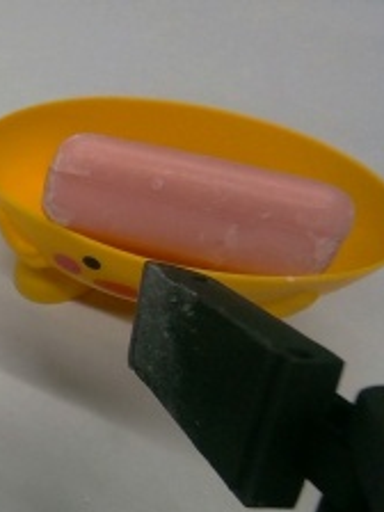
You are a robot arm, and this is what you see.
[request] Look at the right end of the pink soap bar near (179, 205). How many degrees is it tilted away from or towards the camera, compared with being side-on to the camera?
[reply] 9° away
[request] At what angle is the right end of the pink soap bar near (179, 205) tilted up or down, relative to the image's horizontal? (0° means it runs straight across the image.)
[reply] 13° down
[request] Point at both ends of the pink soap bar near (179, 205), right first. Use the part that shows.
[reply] (343, 242) and (48, 175)
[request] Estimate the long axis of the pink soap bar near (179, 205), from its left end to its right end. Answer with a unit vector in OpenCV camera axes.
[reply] (0.94, 0.27, 0.20)
